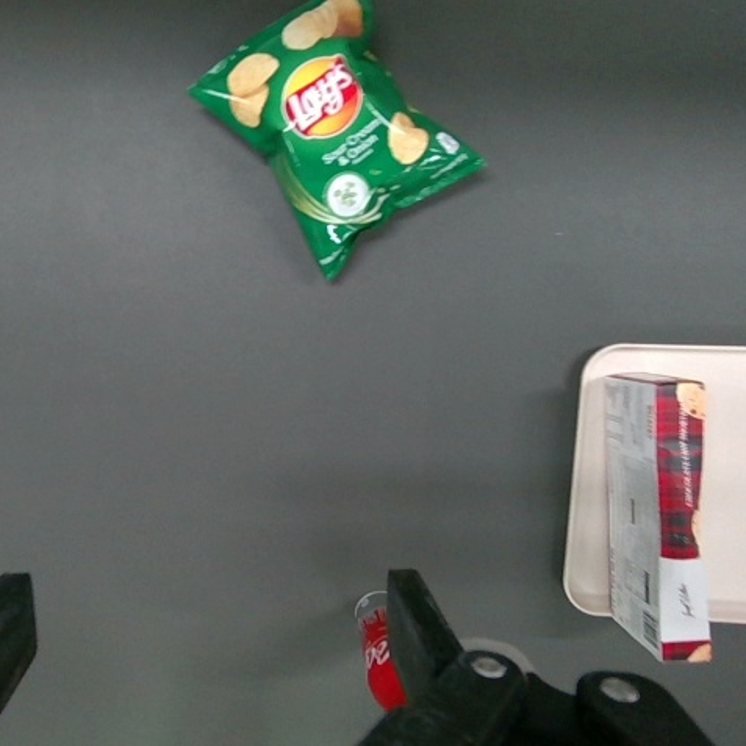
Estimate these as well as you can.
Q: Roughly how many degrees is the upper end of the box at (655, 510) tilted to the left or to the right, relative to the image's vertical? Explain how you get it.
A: Ends: upper (651, 373); lower (659, 659)
Result: To the left by 2 deg
